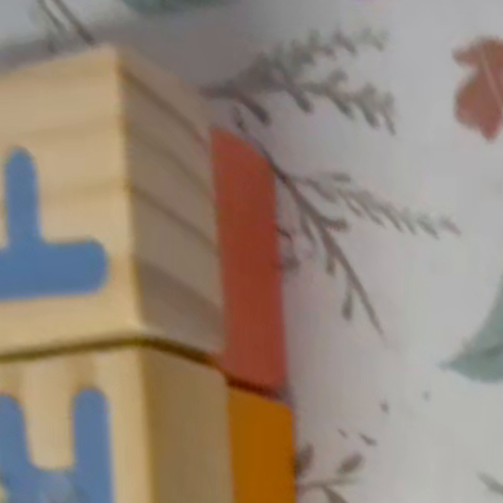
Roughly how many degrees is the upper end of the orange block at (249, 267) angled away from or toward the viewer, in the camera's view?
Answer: away from the viewer by 17 deg
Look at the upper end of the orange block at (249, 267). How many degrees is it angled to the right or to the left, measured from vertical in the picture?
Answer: to the left by 3 deg
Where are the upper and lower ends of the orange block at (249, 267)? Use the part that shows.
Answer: (241, 131) and (257, 394)
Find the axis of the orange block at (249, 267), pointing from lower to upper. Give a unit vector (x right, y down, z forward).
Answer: (0.02, -0.95, 0.30)
